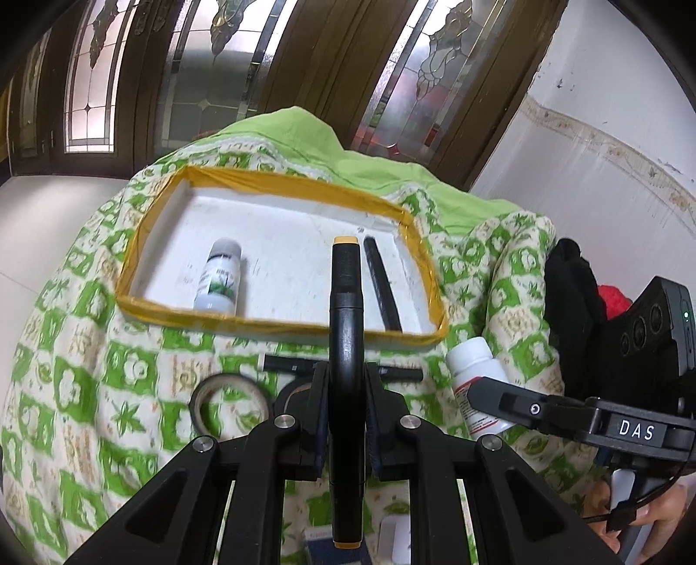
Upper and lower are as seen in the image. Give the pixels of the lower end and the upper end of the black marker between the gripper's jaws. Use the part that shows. x=347, y=548 and x=344, y=236
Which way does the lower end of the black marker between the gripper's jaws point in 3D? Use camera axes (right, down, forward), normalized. x=0.02, y=0.95, z=-0.32
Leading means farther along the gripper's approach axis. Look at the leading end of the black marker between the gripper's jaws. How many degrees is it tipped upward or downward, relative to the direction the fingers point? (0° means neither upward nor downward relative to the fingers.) upward by 59°
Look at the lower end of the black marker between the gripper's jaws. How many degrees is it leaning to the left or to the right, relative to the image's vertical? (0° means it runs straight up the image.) to the right by 1°
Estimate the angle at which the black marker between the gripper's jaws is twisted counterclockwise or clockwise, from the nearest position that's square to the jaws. counterclockwise by 1°
